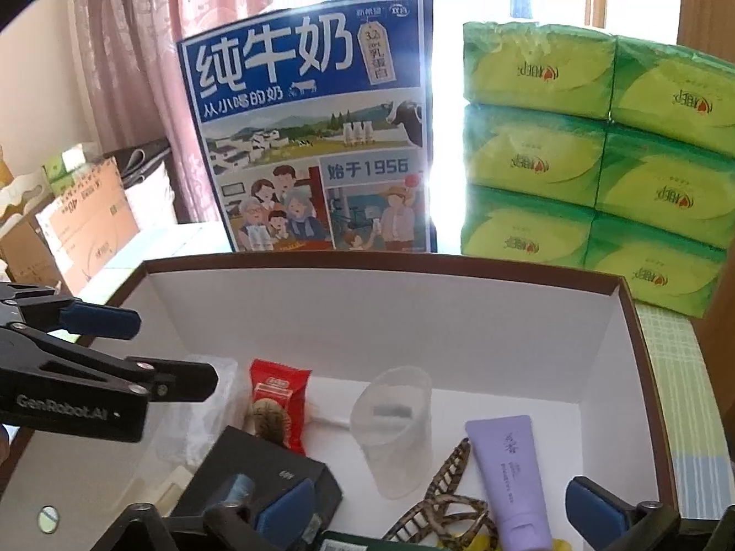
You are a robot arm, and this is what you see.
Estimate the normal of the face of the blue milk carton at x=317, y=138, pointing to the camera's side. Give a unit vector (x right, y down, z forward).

[-0.05, 0.58, -0.81]

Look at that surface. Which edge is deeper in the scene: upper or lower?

the lower edge

